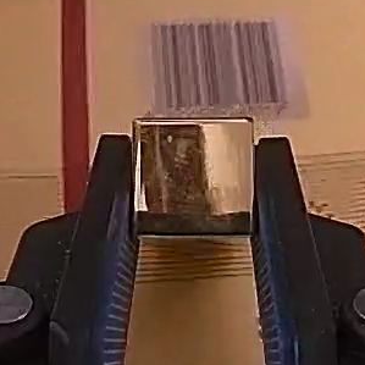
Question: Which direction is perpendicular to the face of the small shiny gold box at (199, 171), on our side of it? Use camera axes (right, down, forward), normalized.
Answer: x=-0.01, y=-0.42, z=-0.91

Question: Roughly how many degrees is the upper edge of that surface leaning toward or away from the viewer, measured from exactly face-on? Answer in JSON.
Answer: {"direction": "away", "degrees": 26}

